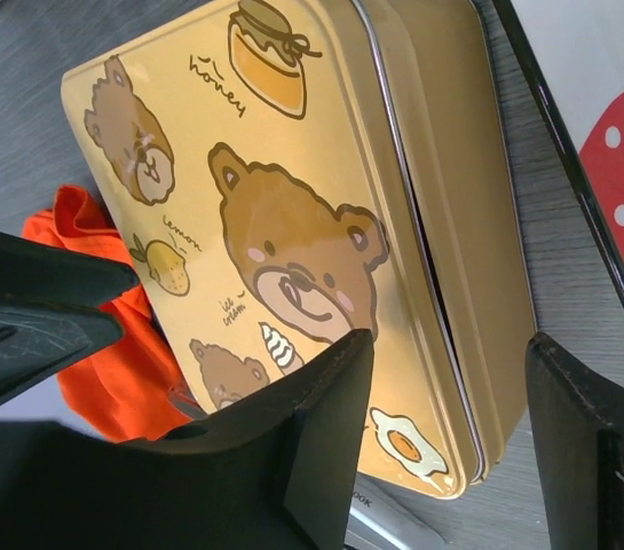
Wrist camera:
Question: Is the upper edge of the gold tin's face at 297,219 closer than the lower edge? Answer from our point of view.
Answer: yes

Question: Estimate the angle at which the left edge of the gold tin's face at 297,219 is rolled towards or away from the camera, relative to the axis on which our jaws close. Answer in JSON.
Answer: {"direction": "away", "degrees": 30}

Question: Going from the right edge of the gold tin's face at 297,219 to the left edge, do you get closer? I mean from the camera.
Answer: no

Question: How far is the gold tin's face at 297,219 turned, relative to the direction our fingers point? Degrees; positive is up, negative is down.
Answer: 19

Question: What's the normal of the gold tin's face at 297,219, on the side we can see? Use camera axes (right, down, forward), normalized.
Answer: x=-0.69, y=0.44, z=-0.58

